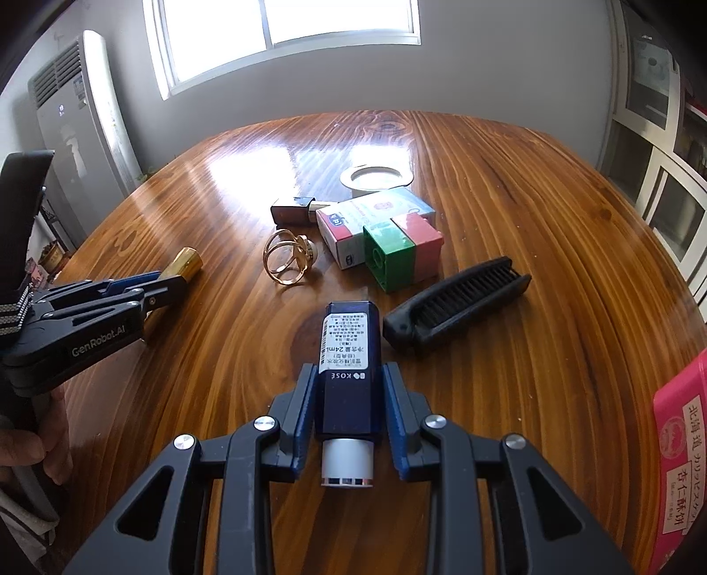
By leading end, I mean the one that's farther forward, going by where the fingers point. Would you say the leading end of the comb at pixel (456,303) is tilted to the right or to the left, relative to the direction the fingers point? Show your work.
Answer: Ends: right (525,264); left (384,339)
Axis, left to right (right, down, forward): x=0.89, y=-0.37, z=0.26
Fingers: x=-0.02, y=-0.20, z=0.98
Result: to the right
